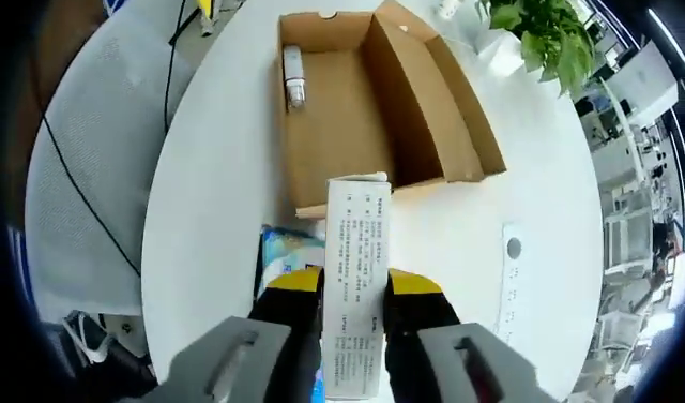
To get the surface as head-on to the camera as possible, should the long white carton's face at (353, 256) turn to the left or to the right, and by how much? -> Turn it to the left by 4 degrees.
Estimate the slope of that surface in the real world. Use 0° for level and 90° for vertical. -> 6 degrees.
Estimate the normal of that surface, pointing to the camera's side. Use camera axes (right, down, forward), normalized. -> [0.02, -0.17, -0.99]
